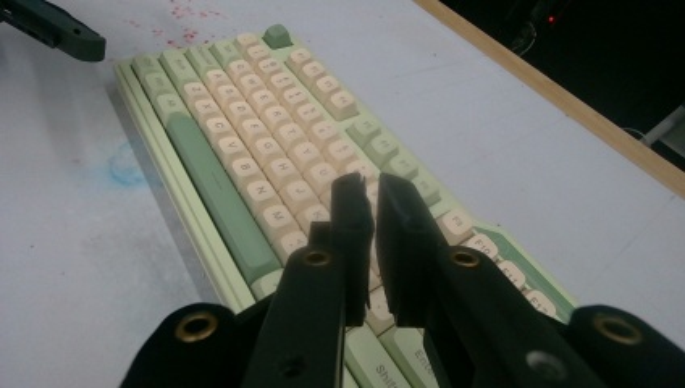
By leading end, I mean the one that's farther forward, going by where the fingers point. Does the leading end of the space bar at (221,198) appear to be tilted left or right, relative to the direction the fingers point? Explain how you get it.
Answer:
Ends: upper (174,115); lower (265,274)
Axis, lower to upper (right, down, forward): x=-0.56, y=-0.71, z=0.43
Fingers: x=-0.01, y=-0.31, z=0.95
Result: Left.
